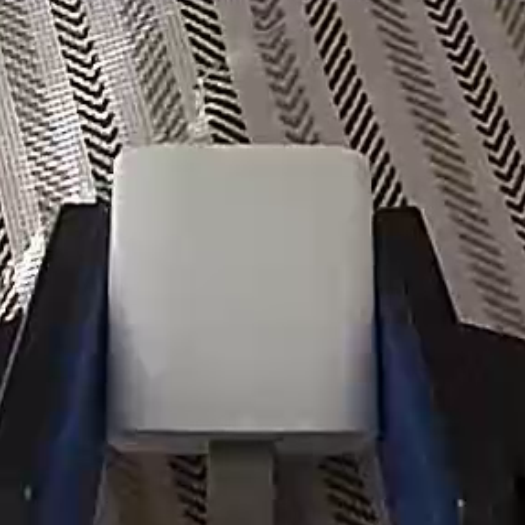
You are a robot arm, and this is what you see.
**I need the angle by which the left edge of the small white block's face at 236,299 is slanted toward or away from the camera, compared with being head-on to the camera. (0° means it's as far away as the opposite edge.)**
1 degree toward

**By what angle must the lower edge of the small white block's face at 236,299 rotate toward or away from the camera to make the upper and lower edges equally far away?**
Turn it 7 degrees away from the camera

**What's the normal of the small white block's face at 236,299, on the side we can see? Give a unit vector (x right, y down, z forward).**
(0.04, -0.16, -0.99)

